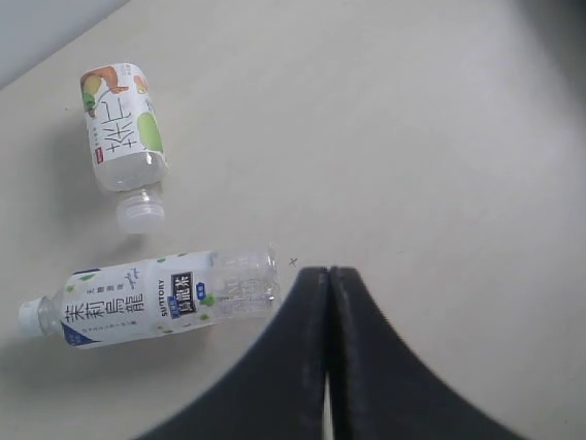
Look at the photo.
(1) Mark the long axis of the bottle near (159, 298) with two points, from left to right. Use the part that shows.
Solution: (19, 324) and (277, 276)
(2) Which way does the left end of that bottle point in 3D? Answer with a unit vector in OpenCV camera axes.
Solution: x=-0.99, y=0.17, z=0.00
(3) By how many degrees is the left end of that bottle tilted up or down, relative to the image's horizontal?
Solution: 11 degrees down.
